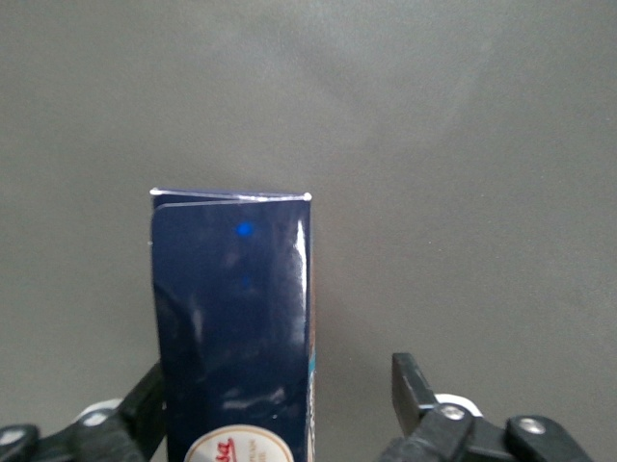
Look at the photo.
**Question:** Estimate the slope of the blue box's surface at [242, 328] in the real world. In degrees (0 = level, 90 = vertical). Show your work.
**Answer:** Normal (right, down, forward): [0.03, 0.09, -1.00]
Up: [0.02, 0.09, -1.00]
Result: 1 degree

